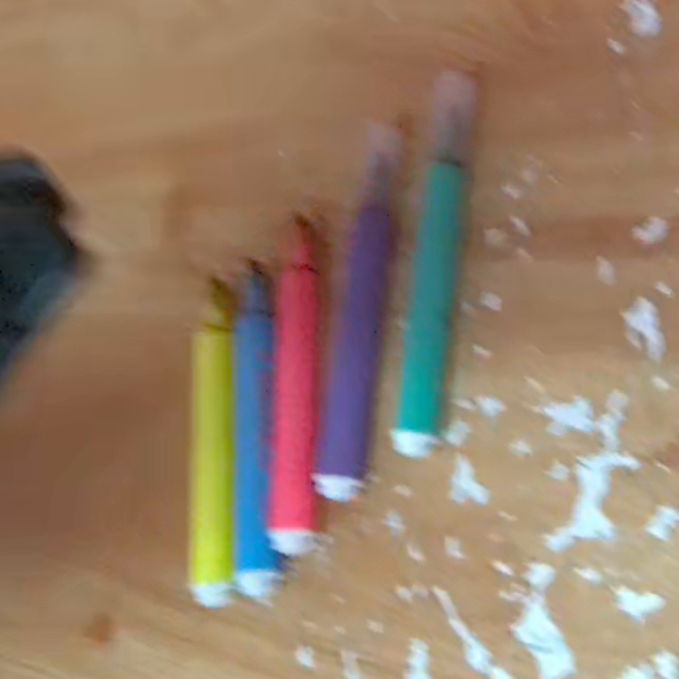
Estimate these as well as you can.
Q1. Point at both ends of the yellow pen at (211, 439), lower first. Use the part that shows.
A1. (210, 606) and (213, 281)

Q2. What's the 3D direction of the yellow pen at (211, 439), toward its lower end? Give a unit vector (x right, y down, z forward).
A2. (0.06, 0.91, -0.40)

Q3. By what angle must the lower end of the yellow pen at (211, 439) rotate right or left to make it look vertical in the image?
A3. turn it 1° right

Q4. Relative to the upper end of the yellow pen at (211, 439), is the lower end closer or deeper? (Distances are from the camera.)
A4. closer

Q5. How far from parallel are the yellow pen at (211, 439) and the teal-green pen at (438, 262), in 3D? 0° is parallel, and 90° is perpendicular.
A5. 15°

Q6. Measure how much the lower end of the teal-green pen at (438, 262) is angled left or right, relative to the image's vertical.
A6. 6° left

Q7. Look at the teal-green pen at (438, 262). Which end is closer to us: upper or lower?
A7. lower

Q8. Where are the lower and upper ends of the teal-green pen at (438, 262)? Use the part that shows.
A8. (417, 457) and (457, 71)

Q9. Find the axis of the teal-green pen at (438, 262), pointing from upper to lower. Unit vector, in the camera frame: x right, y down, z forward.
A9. (-0.12, 0.96, -0.24)

